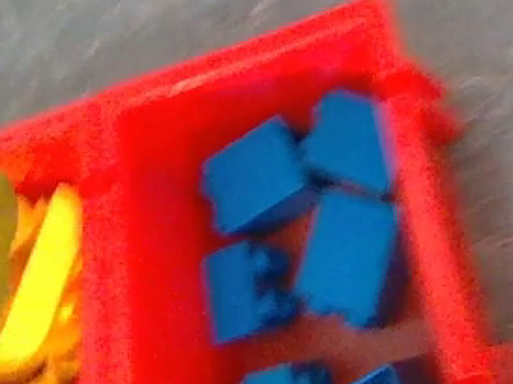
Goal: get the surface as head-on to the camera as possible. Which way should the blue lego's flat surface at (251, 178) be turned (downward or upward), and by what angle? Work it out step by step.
Normal (right, down, forward): x=-0.50, y=-0.11, z=-0.86
Result: turn it 9 degrees downward
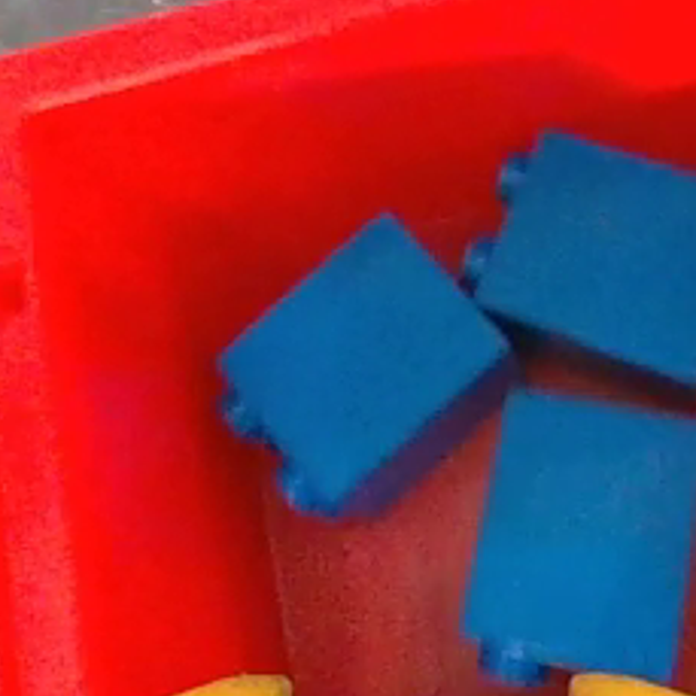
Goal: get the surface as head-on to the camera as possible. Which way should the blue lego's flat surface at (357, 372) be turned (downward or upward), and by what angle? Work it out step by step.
Normal (right, down, forward): x=-0.27, y=-0.21, z=-0.94
Result: turn it 11 degrees downward
